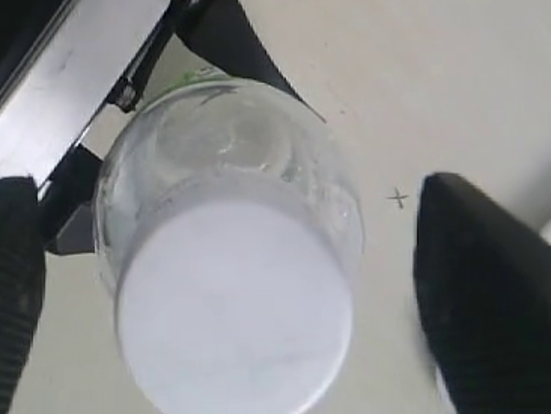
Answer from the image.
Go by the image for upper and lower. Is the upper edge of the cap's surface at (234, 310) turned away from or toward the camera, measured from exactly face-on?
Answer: toward
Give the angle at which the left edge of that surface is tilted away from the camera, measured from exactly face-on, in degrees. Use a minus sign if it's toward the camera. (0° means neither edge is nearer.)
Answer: 3
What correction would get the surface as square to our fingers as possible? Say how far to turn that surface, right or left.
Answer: turn it 6 degrees right
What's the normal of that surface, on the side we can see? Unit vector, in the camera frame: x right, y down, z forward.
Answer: (0.00, 0.12, -0.99)
